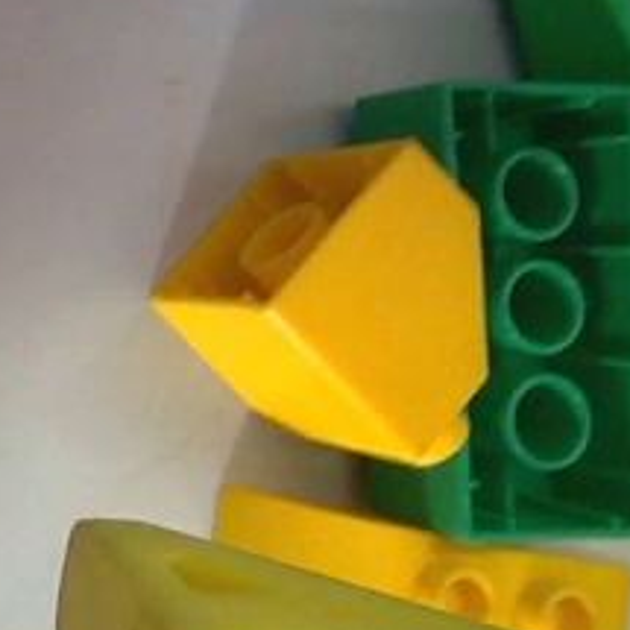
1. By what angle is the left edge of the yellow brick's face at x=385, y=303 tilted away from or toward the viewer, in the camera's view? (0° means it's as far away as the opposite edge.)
37° toward
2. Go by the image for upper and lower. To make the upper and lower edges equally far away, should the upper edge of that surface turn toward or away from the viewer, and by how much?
turn it 1° away from the viewer
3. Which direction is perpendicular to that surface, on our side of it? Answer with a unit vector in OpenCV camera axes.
x=0.56, y=0.03, z=-0.83
